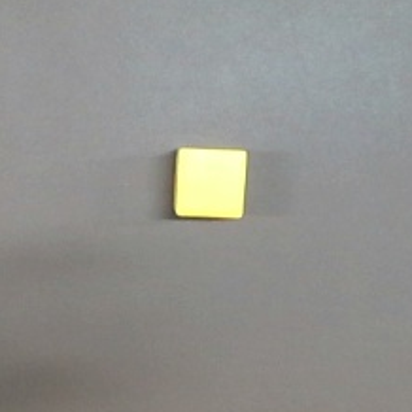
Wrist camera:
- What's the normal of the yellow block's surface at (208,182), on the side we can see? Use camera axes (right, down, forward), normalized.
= [0.04, 0.04, -1.00]
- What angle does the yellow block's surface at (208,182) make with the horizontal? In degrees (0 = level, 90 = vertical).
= 3 degrees
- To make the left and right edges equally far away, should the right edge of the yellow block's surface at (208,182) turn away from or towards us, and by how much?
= turn it towards us by 3 degrees
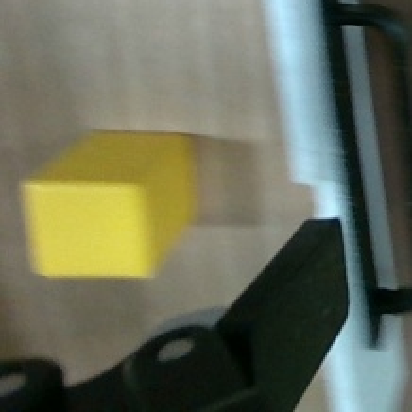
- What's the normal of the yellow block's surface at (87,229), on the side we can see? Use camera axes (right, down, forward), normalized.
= [-0.41, 0.49, -0.77]
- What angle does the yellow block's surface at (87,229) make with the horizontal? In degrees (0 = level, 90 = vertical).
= 5 degrees
